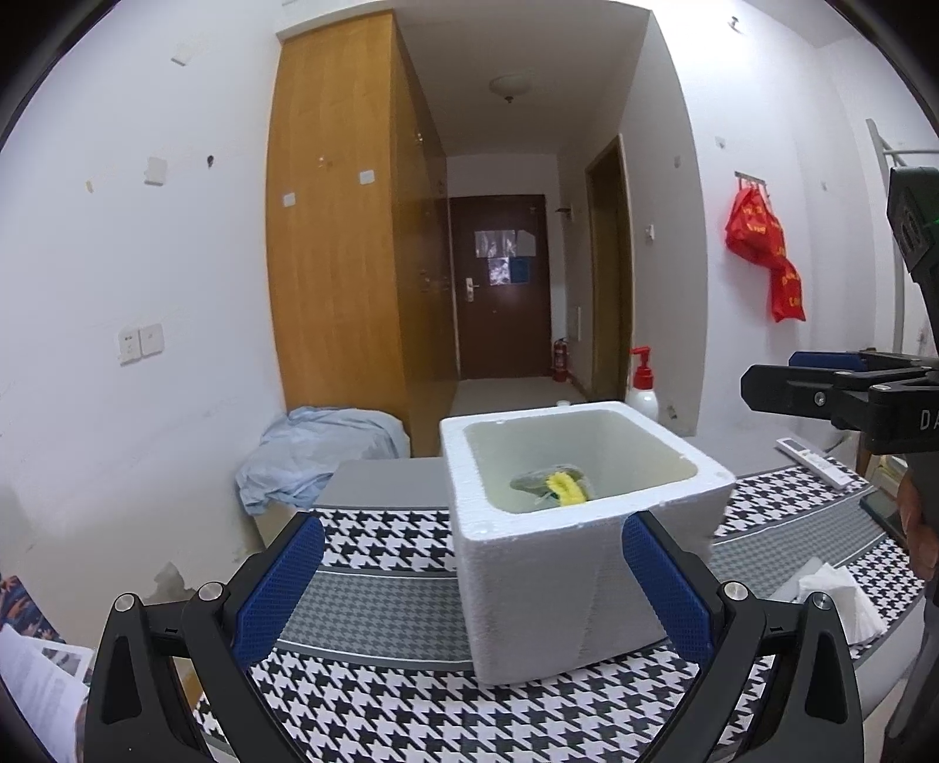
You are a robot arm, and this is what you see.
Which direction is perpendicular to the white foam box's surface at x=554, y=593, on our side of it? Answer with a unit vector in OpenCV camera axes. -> x=0.13, y=0.24, z=-0.96
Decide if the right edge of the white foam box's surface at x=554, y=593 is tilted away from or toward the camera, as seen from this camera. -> away from the camera
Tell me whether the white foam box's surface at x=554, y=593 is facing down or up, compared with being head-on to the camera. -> down
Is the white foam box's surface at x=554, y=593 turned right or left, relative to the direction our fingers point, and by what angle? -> 7 degrees right
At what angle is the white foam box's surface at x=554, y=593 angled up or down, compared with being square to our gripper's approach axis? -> 3 degrees down
